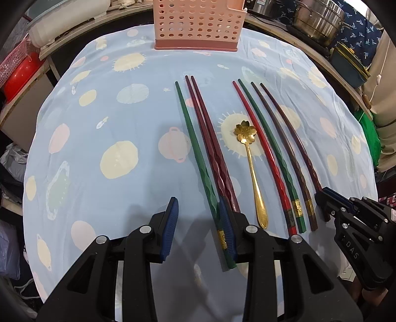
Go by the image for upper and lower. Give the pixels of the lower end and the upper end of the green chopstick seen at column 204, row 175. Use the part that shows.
column 231, row 268 and column 176, row 81
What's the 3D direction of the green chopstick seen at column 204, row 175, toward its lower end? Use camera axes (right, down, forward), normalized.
[0.25, 0.88, -0.40]
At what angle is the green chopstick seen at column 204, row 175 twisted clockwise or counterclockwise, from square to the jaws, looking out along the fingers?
CCW by 19°
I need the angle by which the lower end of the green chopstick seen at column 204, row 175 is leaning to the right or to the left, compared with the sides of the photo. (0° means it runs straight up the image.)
right by 16°
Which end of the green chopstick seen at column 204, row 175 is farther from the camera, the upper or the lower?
upper
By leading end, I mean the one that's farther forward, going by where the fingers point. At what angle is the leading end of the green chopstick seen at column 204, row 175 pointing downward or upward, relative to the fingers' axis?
up by 50°
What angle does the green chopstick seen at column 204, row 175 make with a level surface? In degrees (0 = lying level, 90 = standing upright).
1°
